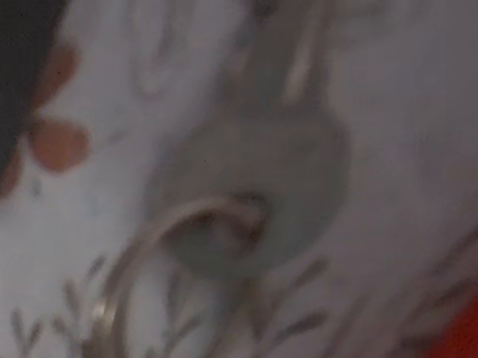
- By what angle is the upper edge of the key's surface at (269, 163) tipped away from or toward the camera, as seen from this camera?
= away from the camera by 4°
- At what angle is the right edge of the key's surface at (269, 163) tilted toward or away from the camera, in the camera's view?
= away from the camera by 33°
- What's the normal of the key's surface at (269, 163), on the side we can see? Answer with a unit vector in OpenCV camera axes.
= x=0.52, y=-0.05, z=-0.85
